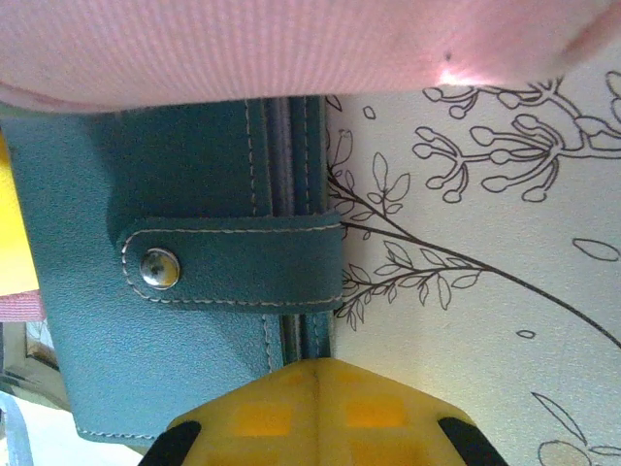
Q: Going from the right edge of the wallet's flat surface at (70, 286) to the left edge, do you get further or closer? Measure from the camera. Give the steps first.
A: Normal (right, down, forward): (-0.20, 0.28, -0.94)
Result: Further
